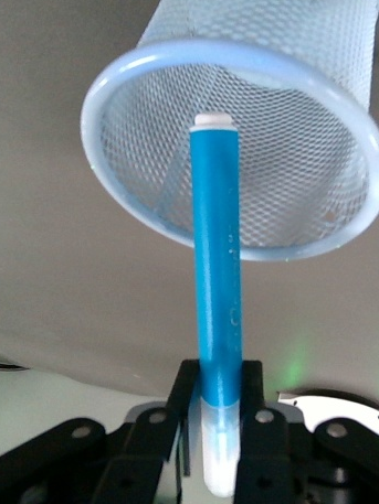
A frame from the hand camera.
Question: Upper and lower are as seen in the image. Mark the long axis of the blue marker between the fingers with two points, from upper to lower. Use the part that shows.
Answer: [214, 114] and [220, 496]

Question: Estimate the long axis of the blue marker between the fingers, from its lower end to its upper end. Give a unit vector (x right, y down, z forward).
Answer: x=-0.03, y=-0.97, z=-0.25

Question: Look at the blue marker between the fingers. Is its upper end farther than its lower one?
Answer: no

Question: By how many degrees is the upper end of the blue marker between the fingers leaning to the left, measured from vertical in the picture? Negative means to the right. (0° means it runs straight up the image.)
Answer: 1

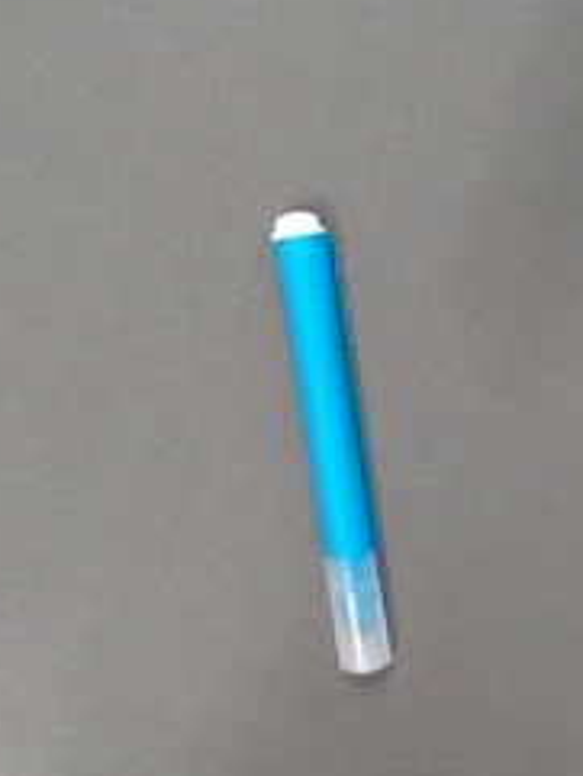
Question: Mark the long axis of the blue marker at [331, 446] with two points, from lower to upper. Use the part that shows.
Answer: [368, 673] and [293, 212]

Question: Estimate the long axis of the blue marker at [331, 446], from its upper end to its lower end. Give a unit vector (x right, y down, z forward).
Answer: x=0.16, y=0.98, z=0.07

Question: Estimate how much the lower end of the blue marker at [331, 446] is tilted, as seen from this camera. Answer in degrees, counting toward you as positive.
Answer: -7

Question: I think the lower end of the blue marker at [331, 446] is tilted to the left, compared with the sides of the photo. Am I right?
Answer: no

